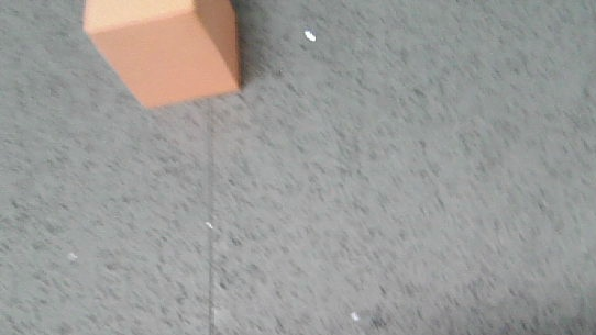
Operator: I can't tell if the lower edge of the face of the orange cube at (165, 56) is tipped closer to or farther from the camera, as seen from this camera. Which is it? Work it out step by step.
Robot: Normal (right, down, forward): [0.08, 0.84, -0.54]
Result: Farther.
